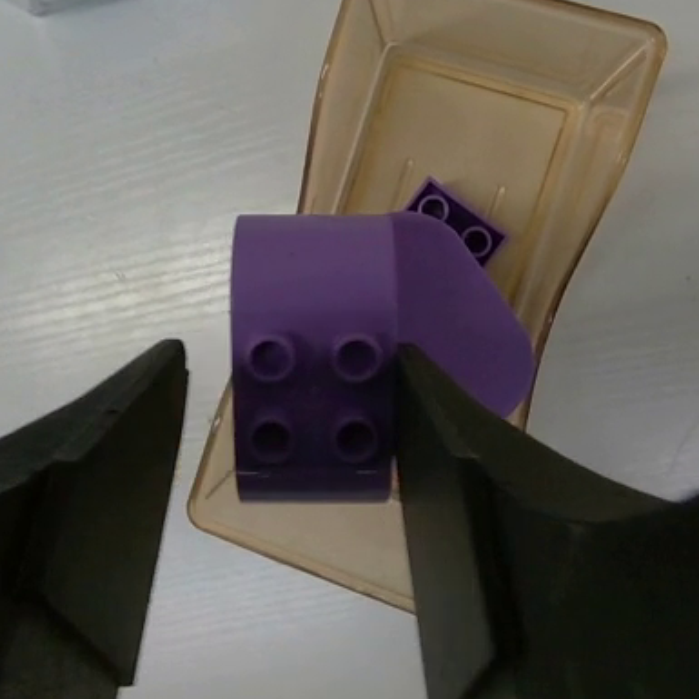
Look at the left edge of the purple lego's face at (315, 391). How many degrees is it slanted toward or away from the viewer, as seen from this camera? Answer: 1 degree toward.
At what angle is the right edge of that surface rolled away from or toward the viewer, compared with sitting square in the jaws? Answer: 1 degree away.
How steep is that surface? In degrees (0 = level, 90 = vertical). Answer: 11 degrees.
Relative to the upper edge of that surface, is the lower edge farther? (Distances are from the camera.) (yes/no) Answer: Yes.
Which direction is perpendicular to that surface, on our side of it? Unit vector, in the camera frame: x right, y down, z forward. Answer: (0.06, 0.16, -0.98)
